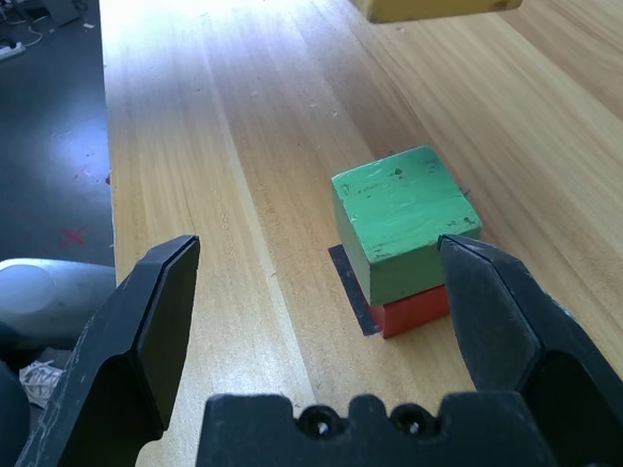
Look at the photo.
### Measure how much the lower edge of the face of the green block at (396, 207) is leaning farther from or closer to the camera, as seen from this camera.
36° closer to the camera.

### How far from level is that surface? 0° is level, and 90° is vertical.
2°.

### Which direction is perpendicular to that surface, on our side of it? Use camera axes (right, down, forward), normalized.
[-0.13, -0.54, -0.83]

